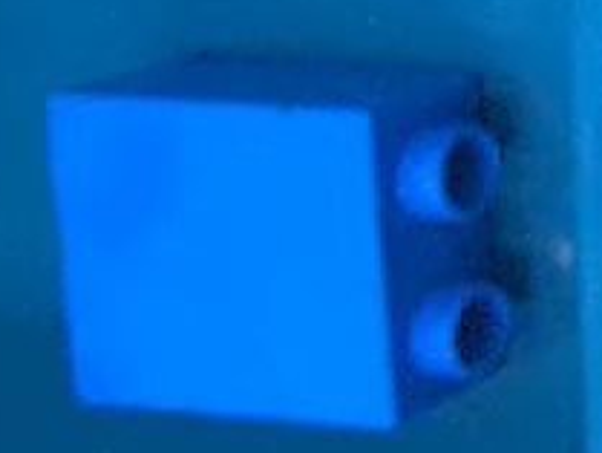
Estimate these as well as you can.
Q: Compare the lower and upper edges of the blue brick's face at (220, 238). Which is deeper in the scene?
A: lower
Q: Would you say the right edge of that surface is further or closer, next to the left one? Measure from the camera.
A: closer
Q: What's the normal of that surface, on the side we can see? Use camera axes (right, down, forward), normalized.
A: [-0.65, 0.23, -0.73]
